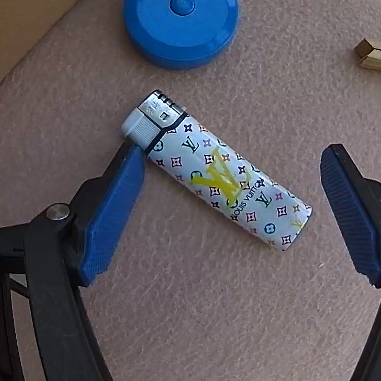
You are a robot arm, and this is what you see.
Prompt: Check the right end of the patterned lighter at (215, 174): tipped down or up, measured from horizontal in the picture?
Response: down

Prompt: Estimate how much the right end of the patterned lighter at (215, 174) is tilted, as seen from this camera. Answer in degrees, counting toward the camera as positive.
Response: -9

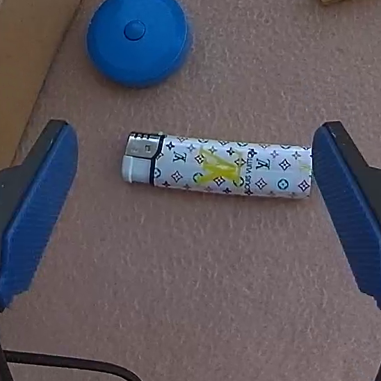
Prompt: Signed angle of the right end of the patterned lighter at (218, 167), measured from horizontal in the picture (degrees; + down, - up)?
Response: 6

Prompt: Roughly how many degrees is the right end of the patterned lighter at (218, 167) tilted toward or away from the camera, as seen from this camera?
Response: toward by 6°

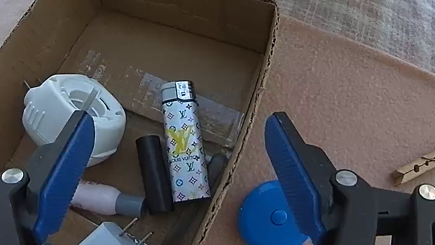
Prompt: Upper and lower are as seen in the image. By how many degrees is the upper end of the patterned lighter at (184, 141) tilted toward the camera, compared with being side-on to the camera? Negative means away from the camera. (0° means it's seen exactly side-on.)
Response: -15

